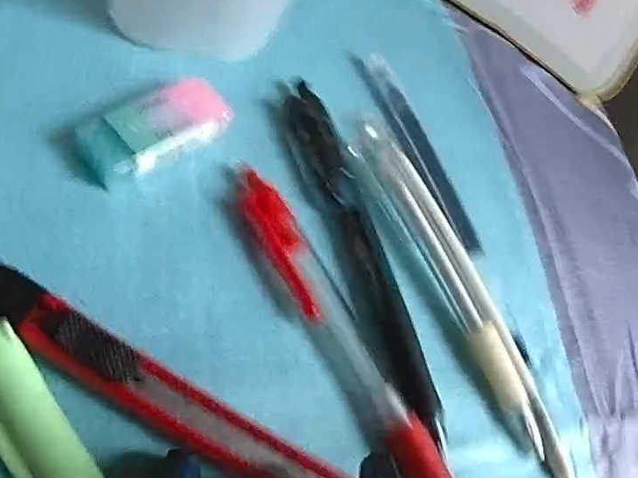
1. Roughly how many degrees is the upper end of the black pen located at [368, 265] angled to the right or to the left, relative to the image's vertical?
21 degrees left
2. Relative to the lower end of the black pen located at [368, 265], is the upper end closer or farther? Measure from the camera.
farther
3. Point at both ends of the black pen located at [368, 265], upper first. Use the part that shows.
[292, 83] and [435, 451]
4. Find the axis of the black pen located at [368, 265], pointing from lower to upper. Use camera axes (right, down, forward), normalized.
[-0.32, -0.87, 0.37]
